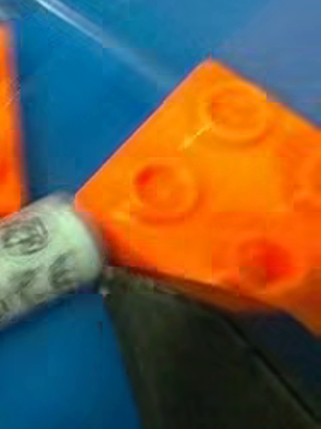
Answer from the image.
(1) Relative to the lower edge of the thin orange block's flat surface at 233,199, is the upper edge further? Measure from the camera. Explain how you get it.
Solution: Normal (right, down, forward): [0.32, -0.25, -0.91]
Result: yes
